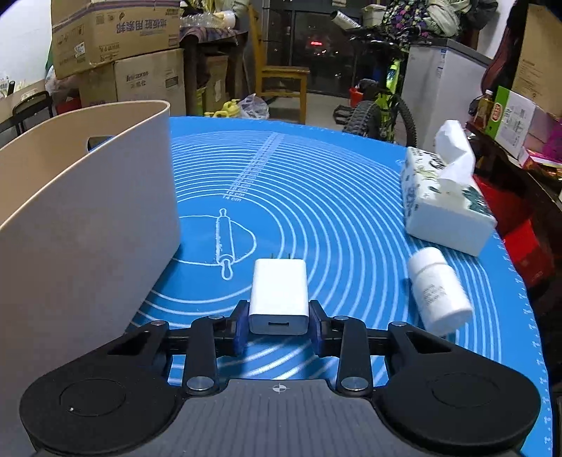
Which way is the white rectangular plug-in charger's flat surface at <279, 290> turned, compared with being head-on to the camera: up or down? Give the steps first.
Normal (right, down, forward): (0.02, -0.77, -0.64)
Result: Up

